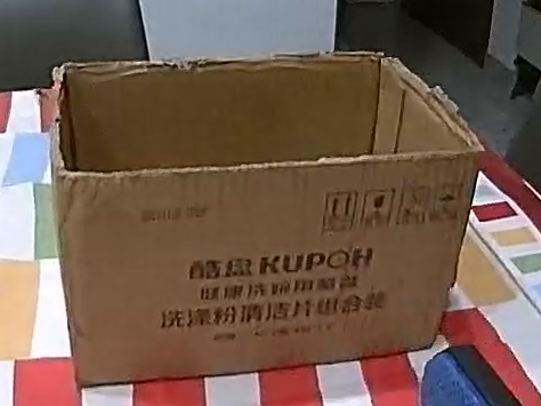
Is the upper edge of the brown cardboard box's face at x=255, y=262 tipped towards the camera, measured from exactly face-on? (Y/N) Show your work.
Normal (right, down, forward): (0.22, 0.55, -0.81)
Result: Y
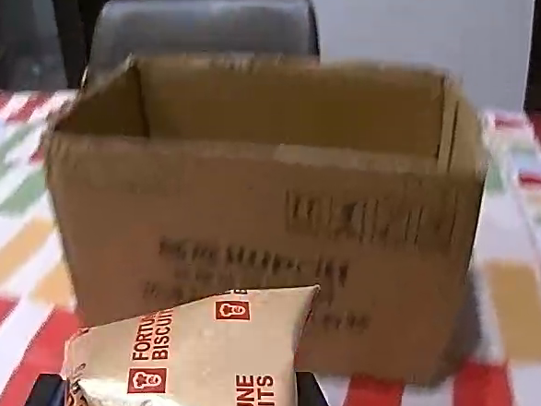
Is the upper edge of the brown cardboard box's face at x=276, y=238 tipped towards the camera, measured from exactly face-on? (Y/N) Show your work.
Normal (right, down, forward): (-0.20, 0.53, -0.82)
Result: Y
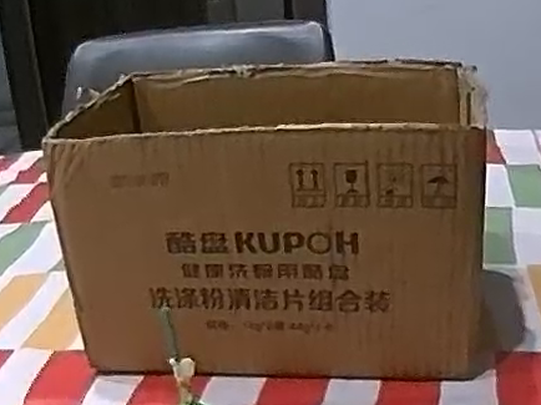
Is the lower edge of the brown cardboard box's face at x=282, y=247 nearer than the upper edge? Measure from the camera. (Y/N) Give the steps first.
Normal (right, down, forward): (-0.19, 0.41, -0.89)
Result: N
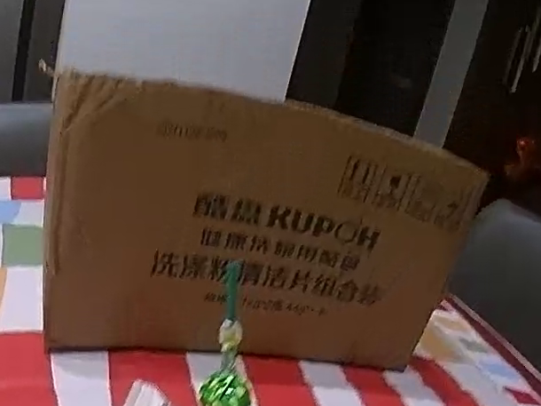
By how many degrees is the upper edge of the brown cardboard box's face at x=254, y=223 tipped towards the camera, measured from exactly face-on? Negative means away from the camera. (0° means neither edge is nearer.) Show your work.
Normal (right, down, forward): (0.31, 0.30, -0.90)
Result: 20
